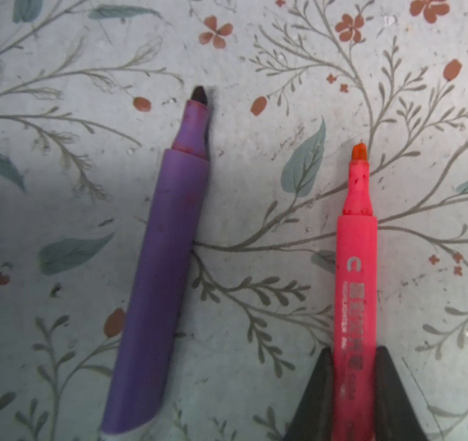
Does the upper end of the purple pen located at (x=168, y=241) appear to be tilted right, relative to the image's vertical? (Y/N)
Y

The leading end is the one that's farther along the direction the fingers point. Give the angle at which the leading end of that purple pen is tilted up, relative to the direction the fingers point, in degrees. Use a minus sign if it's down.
59

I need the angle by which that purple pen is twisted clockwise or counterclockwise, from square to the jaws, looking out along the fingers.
clockwise by 13 deg

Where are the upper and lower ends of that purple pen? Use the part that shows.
(x=203, y=87) and (x=125, y=433)

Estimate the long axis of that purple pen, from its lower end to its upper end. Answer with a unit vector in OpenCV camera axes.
[0.20, -0.98, -0.01]

